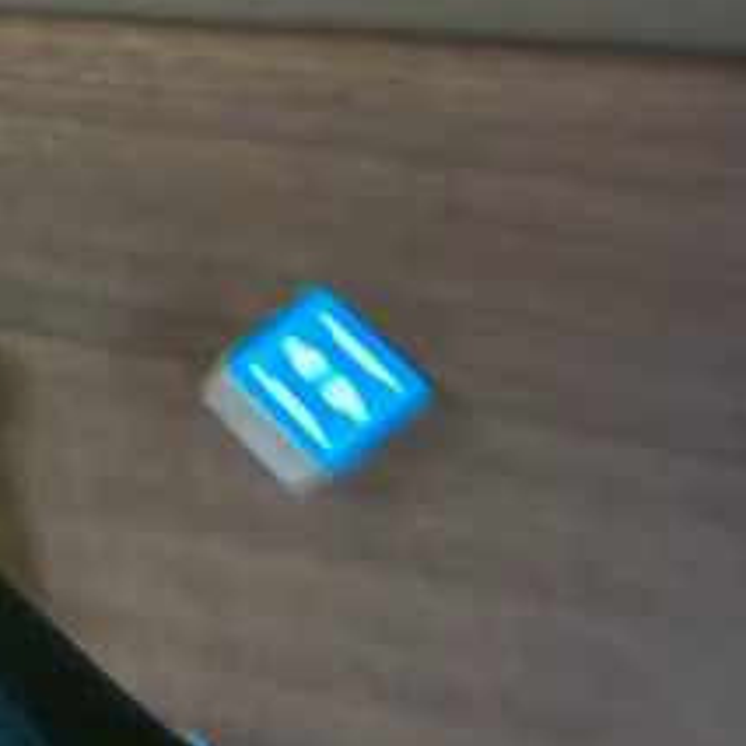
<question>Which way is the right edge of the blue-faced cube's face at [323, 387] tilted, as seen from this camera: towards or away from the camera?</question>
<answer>away</answer>
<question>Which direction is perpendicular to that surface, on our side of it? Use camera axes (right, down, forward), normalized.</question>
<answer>[0.26, -0.25, -0.93]</answer>
